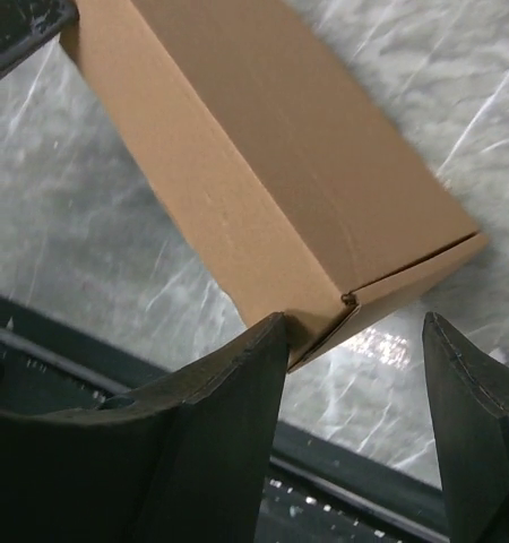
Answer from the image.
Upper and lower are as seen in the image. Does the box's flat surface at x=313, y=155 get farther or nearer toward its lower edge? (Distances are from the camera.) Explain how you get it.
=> Normal (right, down, forward): (0.35, -0.56, -0.75)
Result: Nearer.
